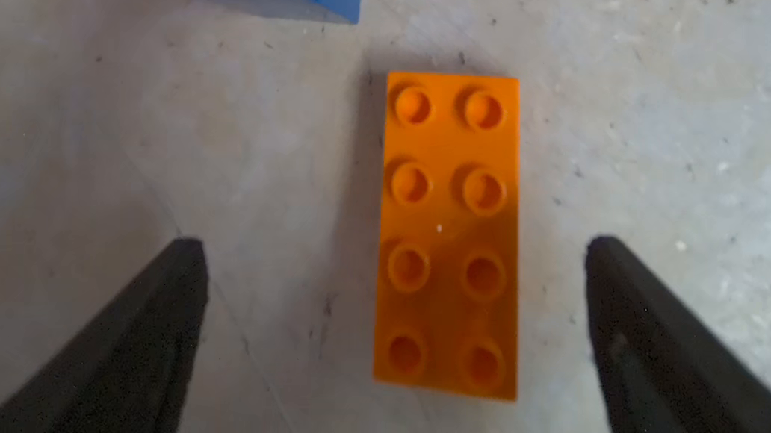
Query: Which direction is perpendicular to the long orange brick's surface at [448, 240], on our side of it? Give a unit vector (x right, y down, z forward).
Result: x=-0.17, y=0.19, z=-0.97
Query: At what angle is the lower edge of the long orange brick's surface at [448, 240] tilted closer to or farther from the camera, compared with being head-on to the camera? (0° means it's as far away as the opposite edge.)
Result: 13 degrees farther from the camera
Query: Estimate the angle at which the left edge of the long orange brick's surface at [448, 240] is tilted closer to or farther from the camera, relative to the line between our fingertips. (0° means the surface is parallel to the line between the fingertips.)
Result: 9 degrees farther from the camera
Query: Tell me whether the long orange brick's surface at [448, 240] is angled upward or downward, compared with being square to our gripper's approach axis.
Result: upward
